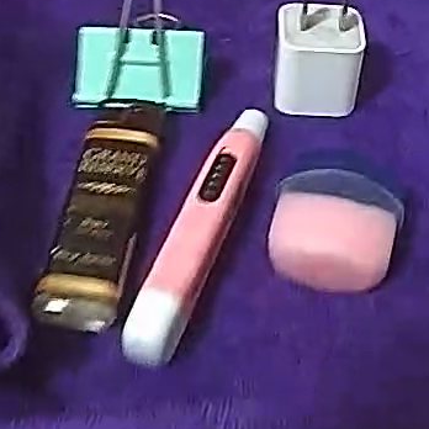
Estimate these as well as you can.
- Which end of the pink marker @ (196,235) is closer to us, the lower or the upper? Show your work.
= Ends: upper (257,108); lower (137,364)
Axis, lower to upper (right, down, forward): (0.34, -0.74, 0.58)
Result: The lower end
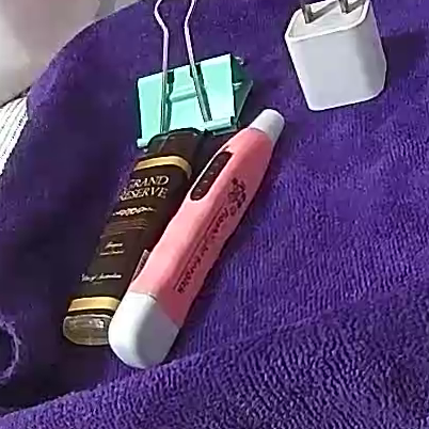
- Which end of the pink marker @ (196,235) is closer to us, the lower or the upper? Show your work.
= Ends: upper (277,112); lower (126,364)
Axis, lower to upper (right, down, forward): (0.47, -0.73, 0.50)
Result: The lower end
